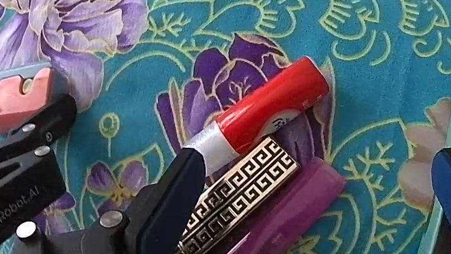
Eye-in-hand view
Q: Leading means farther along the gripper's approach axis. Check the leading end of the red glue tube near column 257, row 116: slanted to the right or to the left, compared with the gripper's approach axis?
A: right
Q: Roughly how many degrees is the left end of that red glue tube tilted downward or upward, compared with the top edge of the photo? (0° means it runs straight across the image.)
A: down by 35°
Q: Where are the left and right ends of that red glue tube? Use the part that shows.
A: column 194, row 160 and column 321, row 72
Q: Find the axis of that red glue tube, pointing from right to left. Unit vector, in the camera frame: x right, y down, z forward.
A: [-0.81, 0.56, 0.15]
